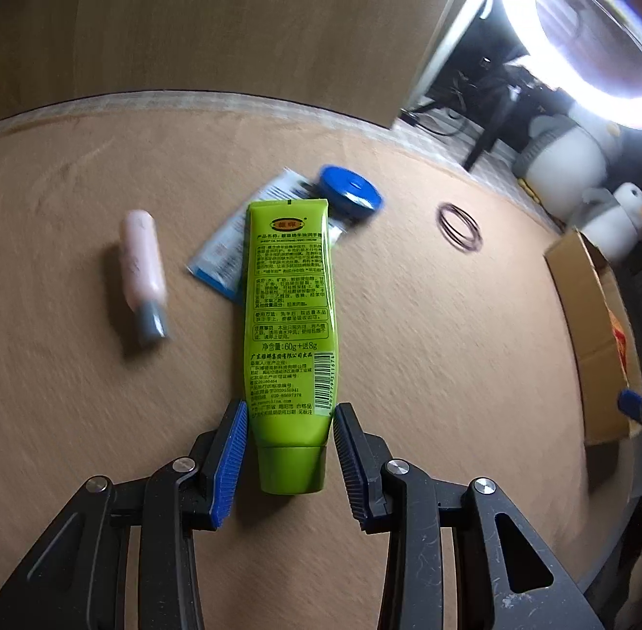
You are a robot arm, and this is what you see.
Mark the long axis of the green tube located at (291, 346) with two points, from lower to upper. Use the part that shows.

(292, 494) and (289, 199)

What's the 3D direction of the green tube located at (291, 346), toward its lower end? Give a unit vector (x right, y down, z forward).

[0.05, 0.92, -0.38]

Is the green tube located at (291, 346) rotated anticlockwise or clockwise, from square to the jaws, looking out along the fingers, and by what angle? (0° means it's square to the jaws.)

anticlockwise by 1°

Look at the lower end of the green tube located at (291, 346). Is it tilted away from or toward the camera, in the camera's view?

toward

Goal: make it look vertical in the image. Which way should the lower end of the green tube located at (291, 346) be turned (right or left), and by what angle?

turn it left by 1°

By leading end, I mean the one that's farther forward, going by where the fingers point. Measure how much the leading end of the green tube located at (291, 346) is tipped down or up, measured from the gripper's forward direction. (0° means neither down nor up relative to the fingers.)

up by 55°

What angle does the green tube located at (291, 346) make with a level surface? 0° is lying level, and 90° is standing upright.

2°

